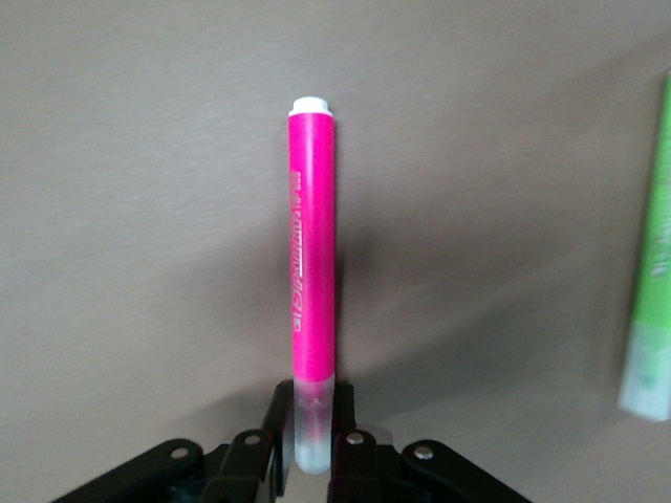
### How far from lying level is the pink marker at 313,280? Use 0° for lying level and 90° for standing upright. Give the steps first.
Ends: upper 313,97; lower 312,473
Axis, lower to upper (right, down, forward): x=0.01, y=-0.99, z=-0.12
Up: x=0.01, y=0.13, z=-0.99
Result: 0°

